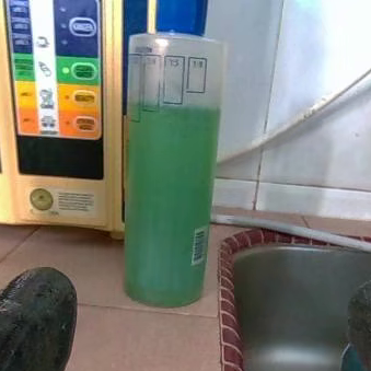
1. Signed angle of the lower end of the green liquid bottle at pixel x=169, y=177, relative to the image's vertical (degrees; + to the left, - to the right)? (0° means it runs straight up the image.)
5
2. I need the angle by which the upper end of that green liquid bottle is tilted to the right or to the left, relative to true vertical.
1 degree right.
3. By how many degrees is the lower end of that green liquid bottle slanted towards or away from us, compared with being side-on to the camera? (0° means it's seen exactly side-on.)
13 degrees away.
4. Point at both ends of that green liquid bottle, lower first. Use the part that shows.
x=158, y=305 and x=181, y=34
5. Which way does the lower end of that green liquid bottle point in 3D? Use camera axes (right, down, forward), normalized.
(-0.10, 0.97, 0.23)
